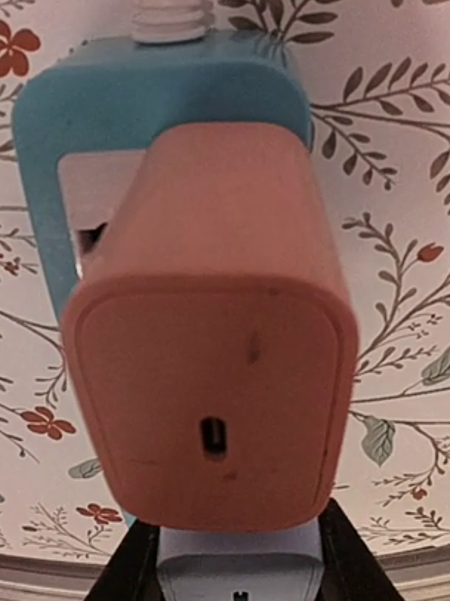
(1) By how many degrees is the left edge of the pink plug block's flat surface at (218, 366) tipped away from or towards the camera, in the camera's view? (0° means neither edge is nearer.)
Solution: away from the camera by 3 deg
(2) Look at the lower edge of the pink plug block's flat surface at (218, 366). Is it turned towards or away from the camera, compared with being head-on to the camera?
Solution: away from the camera
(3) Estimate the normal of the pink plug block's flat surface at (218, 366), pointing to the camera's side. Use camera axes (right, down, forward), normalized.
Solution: [-0.03, 0.54, -0.84]
